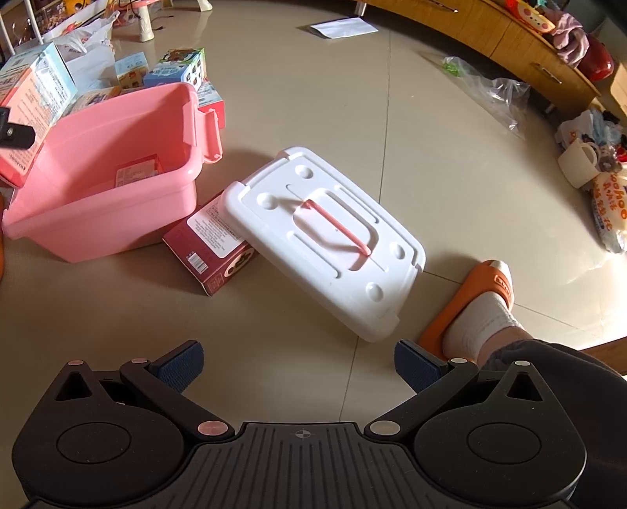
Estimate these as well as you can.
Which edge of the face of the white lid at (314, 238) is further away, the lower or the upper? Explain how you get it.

Normal (right, down, forward): x=0.40, y=-0.45, z=-0.80
Result: the upper edge

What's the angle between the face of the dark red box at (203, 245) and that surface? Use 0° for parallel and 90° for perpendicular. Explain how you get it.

Normal (right, down, forward): x=0.18, y=-0.39, z=-0.90
Other normal: x=0.40, y=-0.45, z=-0.80
Result: 15 degrees

